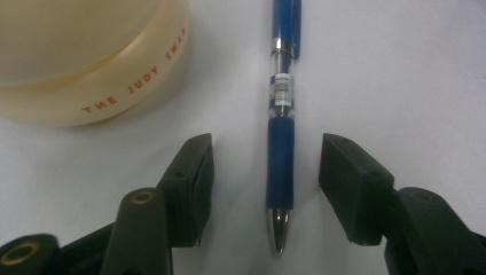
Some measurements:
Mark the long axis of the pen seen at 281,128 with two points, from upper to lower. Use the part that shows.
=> 285,0 and 277,252
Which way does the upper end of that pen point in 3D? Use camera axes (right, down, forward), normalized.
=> x=0.08, y=-0.94, z=0.32
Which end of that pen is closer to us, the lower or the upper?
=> the lower end
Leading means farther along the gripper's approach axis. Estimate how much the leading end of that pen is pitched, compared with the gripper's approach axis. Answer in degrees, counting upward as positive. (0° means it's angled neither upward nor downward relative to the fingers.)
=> 54
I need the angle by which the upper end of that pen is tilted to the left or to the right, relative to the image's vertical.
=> 2 deg to the right
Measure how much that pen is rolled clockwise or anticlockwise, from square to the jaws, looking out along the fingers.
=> 6 deg clockwise
